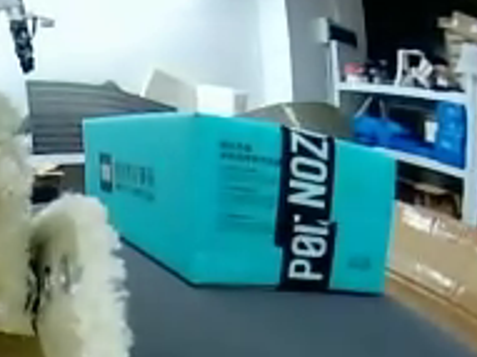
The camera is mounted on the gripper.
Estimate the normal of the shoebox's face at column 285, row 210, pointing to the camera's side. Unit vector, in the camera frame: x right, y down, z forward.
(0.49, 0.11, -0.86)

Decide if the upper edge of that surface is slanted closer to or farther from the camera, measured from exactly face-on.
Closer

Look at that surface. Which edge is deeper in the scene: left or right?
Right

